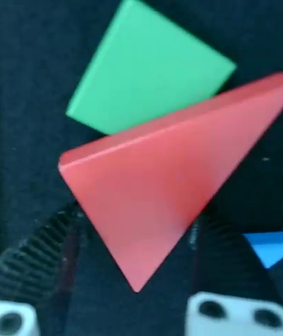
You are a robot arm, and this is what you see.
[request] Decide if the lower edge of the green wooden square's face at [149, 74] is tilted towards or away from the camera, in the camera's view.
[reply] away from the camera
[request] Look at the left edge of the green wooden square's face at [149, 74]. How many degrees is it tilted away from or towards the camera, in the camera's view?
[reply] 7 deg towards the camera
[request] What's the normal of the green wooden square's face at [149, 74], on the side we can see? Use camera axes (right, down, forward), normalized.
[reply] x=0.09, y=0.53, z=-0.84
